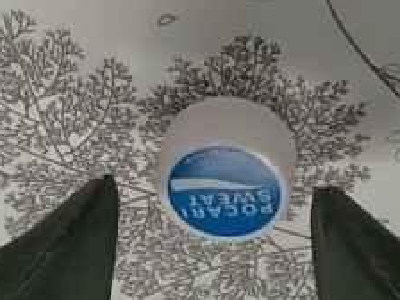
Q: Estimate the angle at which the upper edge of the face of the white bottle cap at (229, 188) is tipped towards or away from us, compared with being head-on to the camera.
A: Towards us by 37°
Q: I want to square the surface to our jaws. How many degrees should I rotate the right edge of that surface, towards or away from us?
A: Turn it away from us by 5°
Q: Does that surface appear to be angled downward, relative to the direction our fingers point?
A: No
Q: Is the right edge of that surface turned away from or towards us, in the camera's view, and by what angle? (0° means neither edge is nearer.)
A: Towards us by 6°
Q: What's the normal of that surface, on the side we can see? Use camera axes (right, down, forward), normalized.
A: [-0.11, 0.56, -0.82]
